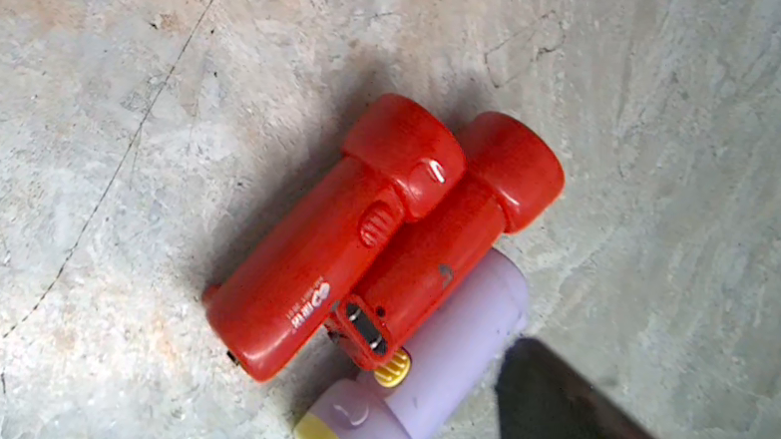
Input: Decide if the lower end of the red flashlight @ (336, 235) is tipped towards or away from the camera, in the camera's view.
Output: Towards the camera.
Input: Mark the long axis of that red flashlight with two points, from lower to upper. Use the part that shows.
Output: (231, 355) and (438, 120)
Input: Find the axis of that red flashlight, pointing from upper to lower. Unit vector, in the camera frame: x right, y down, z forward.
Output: x=-0.66, y=0.71, z=-0.23
